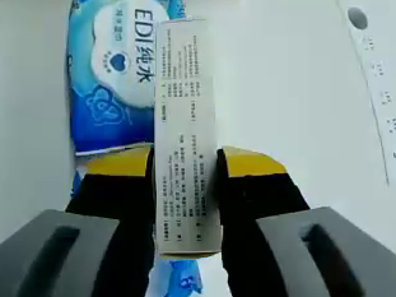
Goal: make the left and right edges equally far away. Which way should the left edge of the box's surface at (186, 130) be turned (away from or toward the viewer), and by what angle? turn it 4° toward the viewer
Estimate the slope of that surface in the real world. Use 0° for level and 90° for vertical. 11°
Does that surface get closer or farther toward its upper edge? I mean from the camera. farther
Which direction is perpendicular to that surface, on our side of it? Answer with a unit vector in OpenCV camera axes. x=-0.03, y=-0.10, z=-0.99
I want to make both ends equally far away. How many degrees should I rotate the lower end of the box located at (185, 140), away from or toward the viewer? turn it 9° away from the viewer
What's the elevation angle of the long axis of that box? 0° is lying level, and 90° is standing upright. 1°
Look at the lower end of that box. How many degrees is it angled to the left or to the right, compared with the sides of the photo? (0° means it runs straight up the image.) 1° right
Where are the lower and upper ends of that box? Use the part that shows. (188, 258) and (182, 19)
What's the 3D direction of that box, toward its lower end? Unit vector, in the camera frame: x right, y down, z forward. x=0.04, y=0.99, z=-0.10
